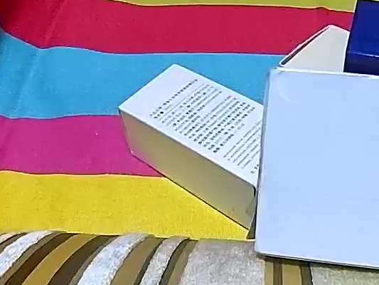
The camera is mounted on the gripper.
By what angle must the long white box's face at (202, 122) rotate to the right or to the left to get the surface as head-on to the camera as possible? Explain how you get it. Normal (right, down, forward): x=-0.10, y=-0.68, z=-0.73
Result: Turn it right by 6 deg
